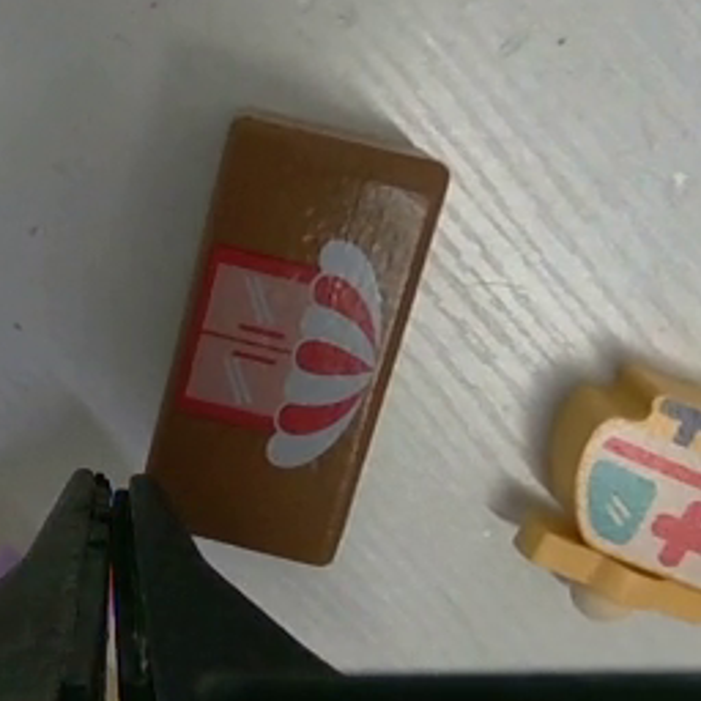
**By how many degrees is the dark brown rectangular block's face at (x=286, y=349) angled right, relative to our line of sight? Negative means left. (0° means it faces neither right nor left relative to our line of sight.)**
3

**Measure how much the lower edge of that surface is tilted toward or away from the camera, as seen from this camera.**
15 deg away

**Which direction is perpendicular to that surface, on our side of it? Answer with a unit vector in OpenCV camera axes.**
x=0.10, y=0.26, z=-0.96

